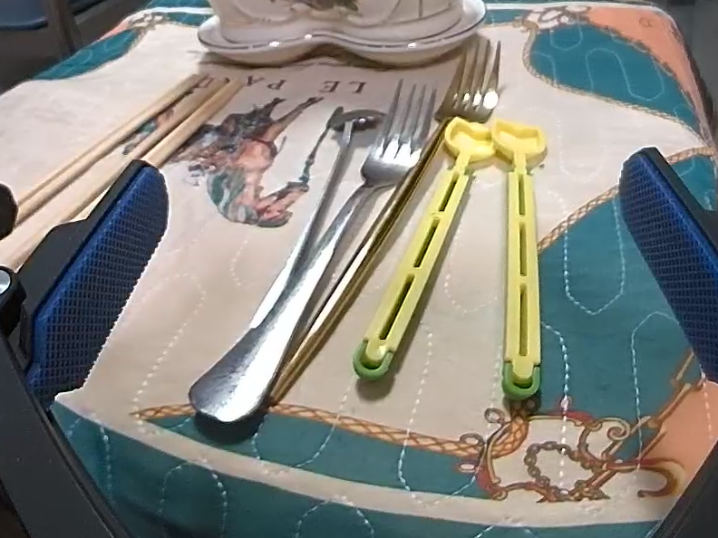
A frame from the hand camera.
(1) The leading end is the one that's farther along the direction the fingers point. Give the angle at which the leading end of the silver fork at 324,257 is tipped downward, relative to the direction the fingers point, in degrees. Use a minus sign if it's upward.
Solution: -5
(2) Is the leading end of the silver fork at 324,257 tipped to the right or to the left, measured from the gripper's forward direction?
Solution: Right
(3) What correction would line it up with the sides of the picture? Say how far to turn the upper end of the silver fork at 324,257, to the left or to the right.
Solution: Turn it left by 33°
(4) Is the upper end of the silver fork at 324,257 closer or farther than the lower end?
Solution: Farther
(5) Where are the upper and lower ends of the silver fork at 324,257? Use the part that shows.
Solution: 432,86 and 212,421
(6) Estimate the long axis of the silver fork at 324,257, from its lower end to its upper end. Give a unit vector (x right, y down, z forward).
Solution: [0.37, -0.68, 0.63]
